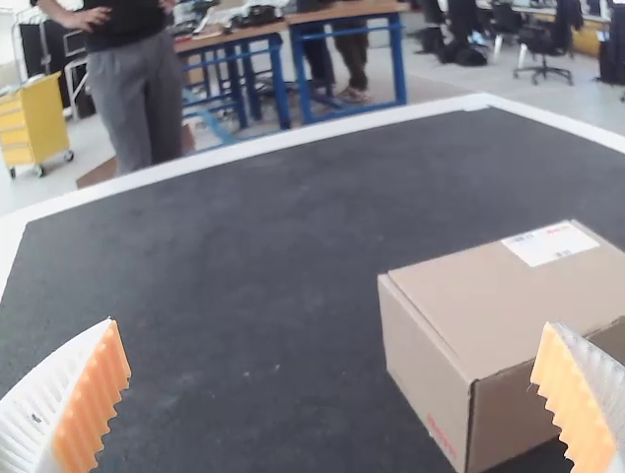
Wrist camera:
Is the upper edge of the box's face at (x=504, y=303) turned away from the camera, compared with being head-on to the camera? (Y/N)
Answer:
Y
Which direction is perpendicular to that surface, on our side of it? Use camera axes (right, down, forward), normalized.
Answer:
(-0.12, -0.89, -0.44)
